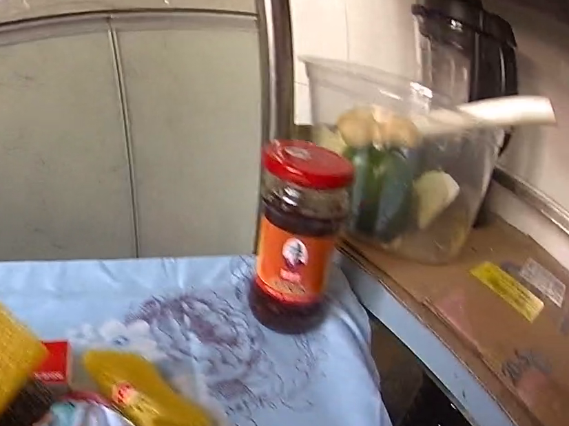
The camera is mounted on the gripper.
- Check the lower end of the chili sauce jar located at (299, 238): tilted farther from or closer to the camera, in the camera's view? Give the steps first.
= Ends: lower (282, 333); upper (306, 142)
Axis, upper to lower (right, down, forward): x=-0.11, y=0.90, z=0.42
Result: Farther from the camera
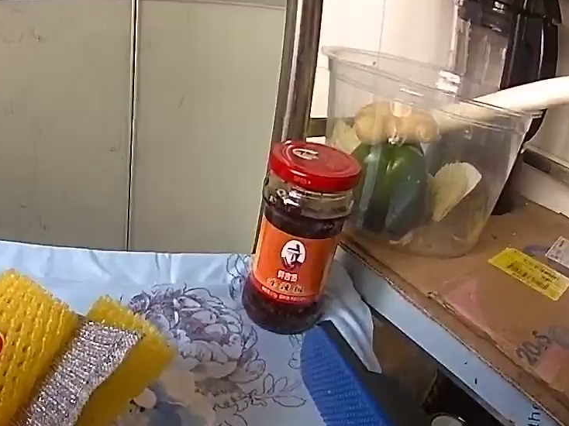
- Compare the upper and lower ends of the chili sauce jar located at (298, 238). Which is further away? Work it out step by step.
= Ends: upper (315, 142); lower (275, 332)
Axis, lower to upper (right, down, forward): x=0.16, y=-0.88, z=-0.44
Result: The lower end
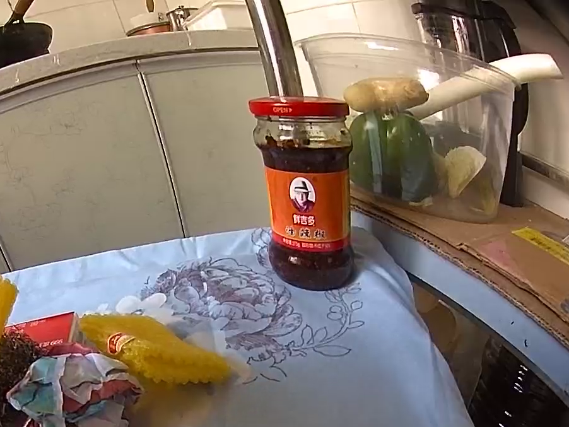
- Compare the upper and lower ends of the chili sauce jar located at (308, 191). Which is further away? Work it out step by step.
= Ends: upper (294, 96); lower (313, 289)
Axis, lower to upper (right, down, forward): x=-0.05, y=-0.94, z=-0.34
Result: The lower end
